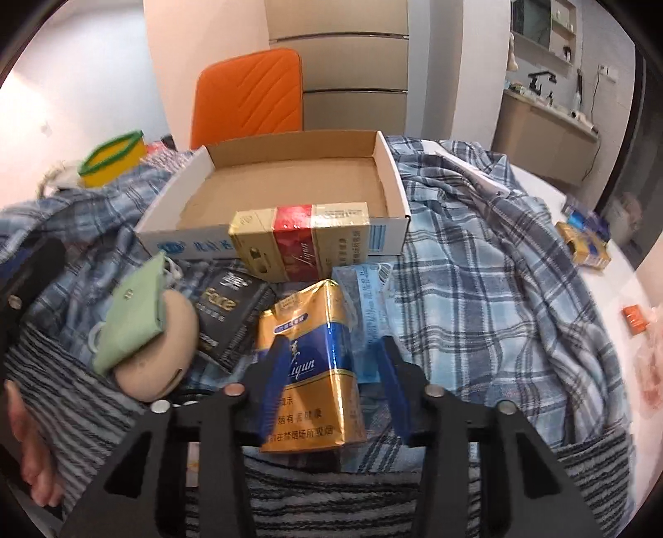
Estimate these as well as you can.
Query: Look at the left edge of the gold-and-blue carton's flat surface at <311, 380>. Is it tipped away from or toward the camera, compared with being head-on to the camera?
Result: away
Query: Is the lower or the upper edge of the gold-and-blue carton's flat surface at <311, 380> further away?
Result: upper
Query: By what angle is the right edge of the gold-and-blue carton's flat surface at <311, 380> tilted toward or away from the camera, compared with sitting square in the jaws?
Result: 31 deg toward
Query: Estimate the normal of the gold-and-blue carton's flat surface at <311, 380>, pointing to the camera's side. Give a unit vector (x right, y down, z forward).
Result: [-0.51, -0.50, -0.70]
